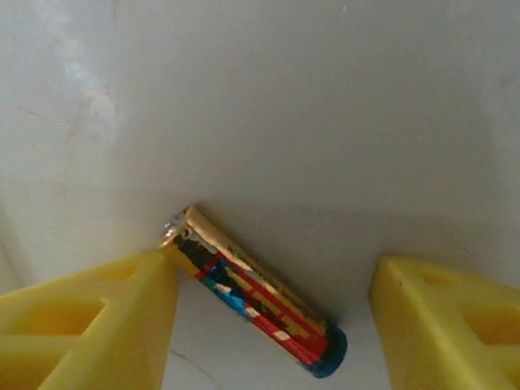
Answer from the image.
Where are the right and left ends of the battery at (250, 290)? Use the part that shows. (339, 365) and (169, 221)
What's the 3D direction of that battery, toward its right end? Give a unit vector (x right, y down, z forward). x=0.74, y=0.64, z=0.20
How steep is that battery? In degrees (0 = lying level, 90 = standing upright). 5 deg
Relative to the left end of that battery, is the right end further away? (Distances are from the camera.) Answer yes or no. yes
